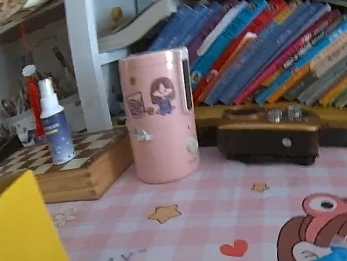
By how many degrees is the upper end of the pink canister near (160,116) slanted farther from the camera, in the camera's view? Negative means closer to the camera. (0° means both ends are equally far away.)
-14

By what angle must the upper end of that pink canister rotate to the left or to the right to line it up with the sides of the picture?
Turn it to the right by 8 deg

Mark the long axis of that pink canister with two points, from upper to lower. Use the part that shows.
(152,50) and (170,182)

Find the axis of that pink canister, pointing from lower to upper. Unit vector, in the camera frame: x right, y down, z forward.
x=-0.15, y=-0.95, z=-0.28

